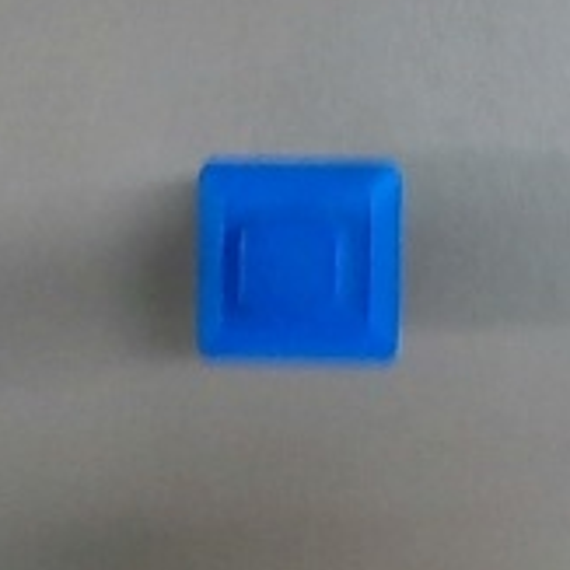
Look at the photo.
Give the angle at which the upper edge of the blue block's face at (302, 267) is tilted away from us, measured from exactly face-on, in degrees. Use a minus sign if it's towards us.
-3
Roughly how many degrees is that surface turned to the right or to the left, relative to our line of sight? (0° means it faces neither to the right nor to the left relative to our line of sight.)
10° left.
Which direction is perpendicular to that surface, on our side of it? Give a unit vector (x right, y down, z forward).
x=-0.19, y=0.07, z=-0.98
